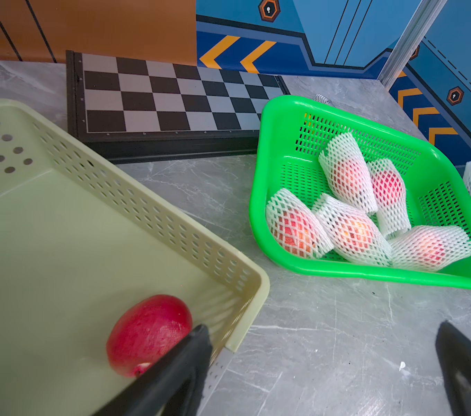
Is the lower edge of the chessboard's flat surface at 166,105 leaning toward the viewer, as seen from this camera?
Yes.
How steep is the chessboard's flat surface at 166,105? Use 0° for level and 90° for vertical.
0 deg.
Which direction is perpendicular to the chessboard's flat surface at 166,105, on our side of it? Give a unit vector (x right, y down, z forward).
x=0.09, y=-0.52, z=-0.85
